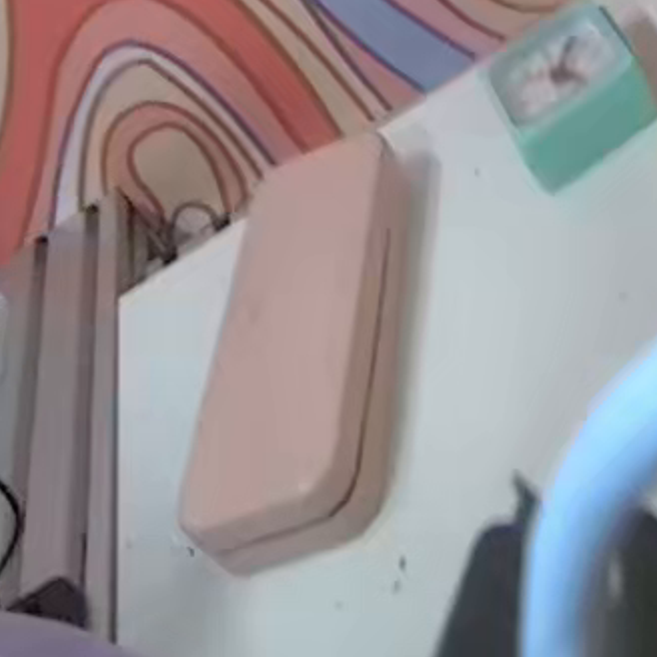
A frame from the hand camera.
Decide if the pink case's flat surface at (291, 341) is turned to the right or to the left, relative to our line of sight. to the left
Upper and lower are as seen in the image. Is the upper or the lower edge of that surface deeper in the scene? the upper edge
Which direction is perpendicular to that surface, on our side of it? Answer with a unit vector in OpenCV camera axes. x=-0.53, y=-0.57, z=-0.63
